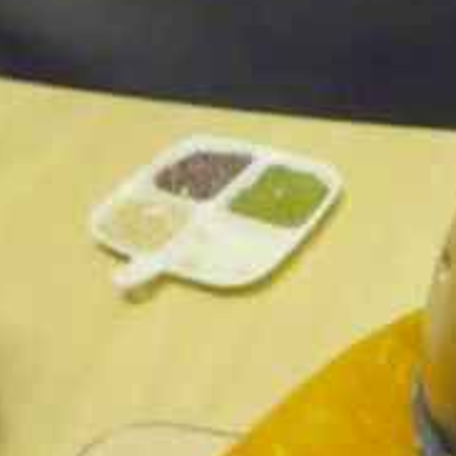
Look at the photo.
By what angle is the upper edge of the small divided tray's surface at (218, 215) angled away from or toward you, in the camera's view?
away from me by 50 deg
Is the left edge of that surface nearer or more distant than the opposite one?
more distant
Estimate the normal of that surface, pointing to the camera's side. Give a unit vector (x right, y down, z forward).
[-0.18, -0.74, -0.65]
